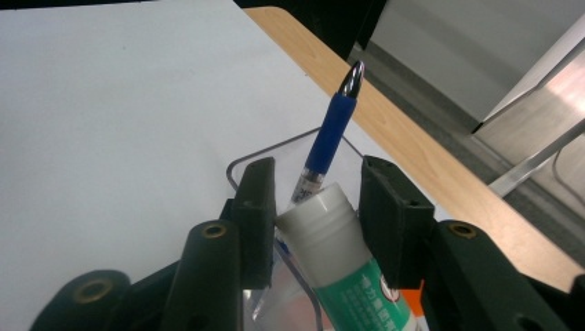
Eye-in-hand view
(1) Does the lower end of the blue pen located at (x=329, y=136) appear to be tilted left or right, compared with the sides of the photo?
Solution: Left.
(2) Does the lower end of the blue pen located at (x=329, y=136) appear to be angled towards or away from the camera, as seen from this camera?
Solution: Away.
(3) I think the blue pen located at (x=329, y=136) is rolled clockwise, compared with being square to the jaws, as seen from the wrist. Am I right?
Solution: Yes.
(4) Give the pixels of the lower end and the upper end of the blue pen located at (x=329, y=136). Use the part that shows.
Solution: (x=299, y=206) and (x=361, y=61)
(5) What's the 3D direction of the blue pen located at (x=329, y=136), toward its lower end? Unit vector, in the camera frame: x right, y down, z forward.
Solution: (-0.35, 0.88, 0.32)
